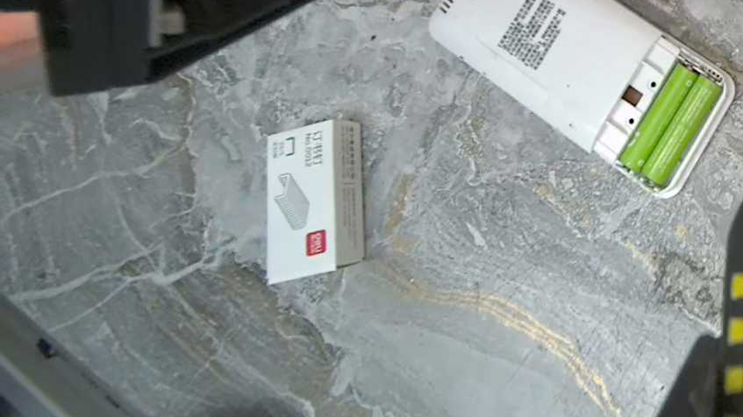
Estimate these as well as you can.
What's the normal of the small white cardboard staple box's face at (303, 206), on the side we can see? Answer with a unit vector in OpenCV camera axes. [-0.66, -0.01, -0.75]
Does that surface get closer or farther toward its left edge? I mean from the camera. Farther
